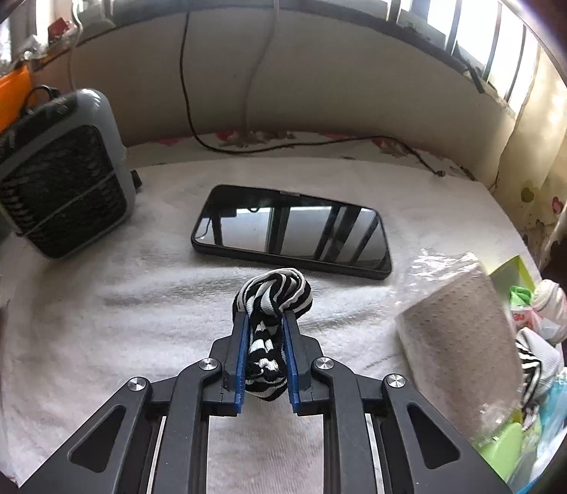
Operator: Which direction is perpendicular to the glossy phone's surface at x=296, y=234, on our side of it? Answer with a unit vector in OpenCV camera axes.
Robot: (0.13, -0.57, -0.81)
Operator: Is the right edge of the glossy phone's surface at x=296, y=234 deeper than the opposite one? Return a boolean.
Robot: True
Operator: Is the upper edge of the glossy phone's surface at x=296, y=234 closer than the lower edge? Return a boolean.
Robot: False
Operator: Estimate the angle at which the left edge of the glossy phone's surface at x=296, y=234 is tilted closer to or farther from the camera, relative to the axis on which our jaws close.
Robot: 2° closer to the camera.
